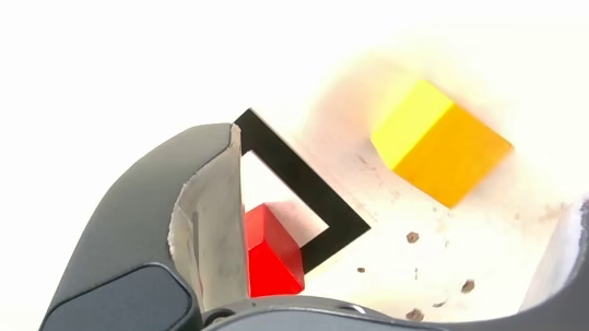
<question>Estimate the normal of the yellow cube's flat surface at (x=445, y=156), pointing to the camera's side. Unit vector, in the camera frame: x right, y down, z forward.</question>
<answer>x=0.14, y=0.45, z=-0.88</answer>
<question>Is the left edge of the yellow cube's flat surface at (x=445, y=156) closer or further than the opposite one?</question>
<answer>Closer.</answer>
